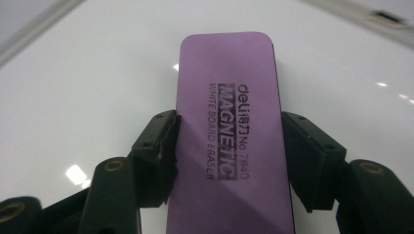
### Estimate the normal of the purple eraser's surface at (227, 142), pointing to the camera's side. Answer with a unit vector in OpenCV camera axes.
[-0.08, -0.31, -0.95]

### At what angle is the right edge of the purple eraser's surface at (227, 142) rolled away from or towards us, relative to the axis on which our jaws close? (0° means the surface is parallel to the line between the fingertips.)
5° towards us

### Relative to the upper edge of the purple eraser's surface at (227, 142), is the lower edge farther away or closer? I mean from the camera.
closer

